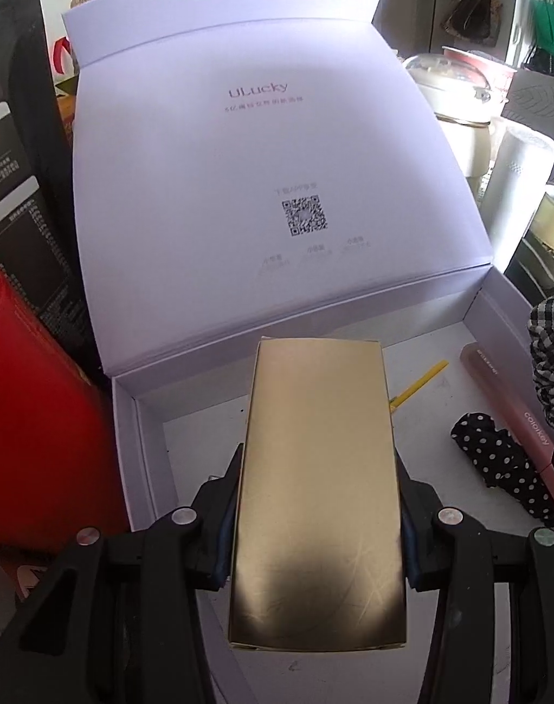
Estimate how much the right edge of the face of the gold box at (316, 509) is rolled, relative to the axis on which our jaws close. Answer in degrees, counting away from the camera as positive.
1

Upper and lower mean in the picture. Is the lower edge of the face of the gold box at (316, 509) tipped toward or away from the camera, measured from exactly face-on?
Toward the camera

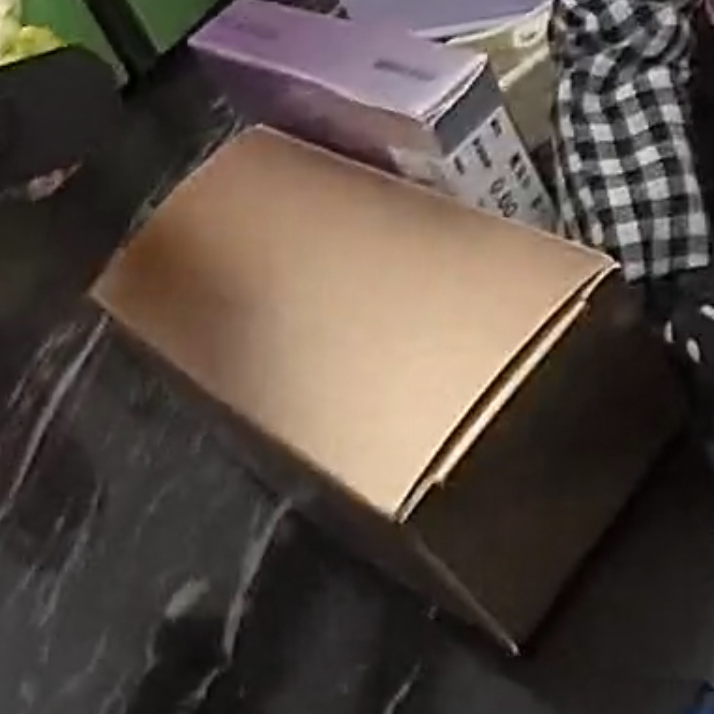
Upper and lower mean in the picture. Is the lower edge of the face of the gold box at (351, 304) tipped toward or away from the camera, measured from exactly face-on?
Toward the camera

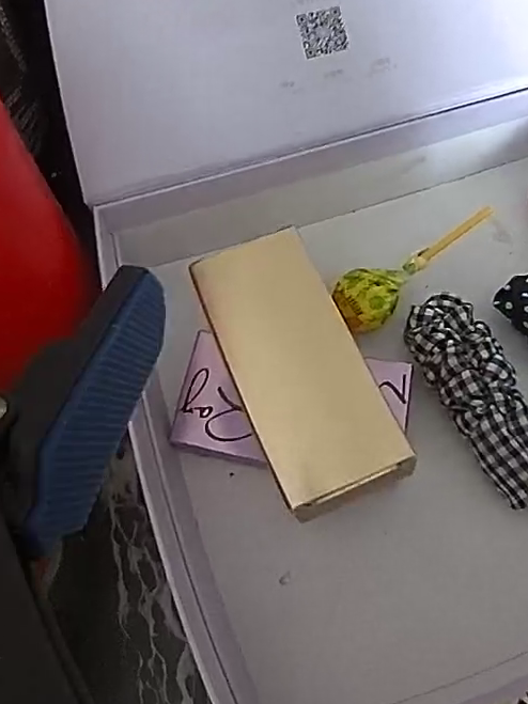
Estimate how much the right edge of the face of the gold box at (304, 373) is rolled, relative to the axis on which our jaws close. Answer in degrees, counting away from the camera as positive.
0

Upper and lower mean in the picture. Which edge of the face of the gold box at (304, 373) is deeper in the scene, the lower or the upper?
The upper edge

